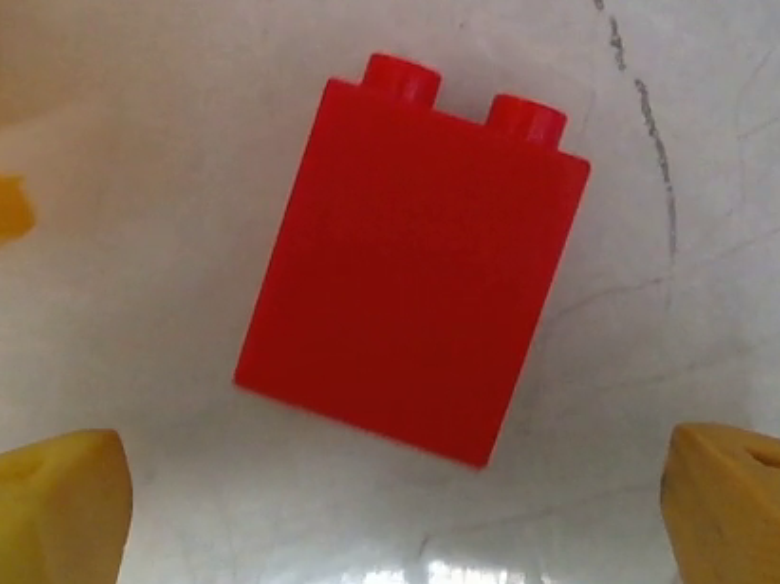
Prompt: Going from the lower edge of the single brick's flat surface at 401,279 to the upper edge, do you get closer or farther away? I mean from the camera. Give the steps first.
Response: Normal (right, down, forward): [-0.05, 0.21, -0.98]
Result: Closer.

